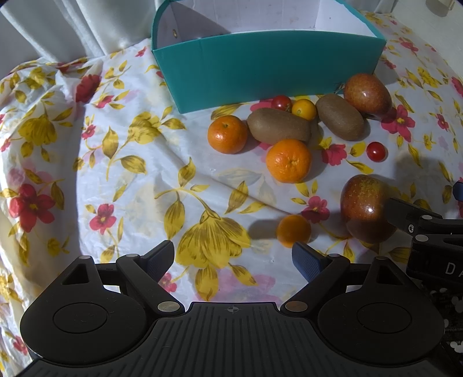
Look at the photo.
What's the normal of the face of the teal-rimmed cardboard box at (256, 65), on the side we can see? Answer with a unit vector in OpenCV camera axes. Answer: [0.14, 0.92, -0.36]
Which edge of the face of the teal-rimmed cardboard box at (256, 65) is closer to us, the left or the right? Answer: The left edge
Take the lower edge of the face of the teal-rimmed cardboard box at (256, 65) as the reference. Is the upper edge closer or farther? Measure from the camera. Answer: Closer
